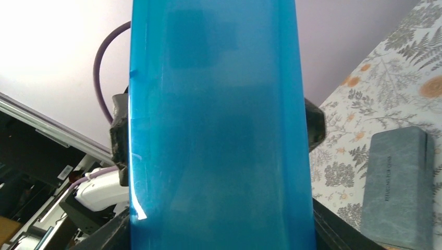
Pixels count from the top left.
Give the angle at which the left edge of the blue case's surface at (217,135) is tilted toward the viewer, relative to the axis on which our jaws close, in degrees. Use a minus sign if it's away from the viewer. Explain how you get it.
Normal (right, down, forward): x=0.00, y=-0.16, z=-0.99
Line between the fingertips: x=1.00, y=-0.01, z=-0.04
Result: 2
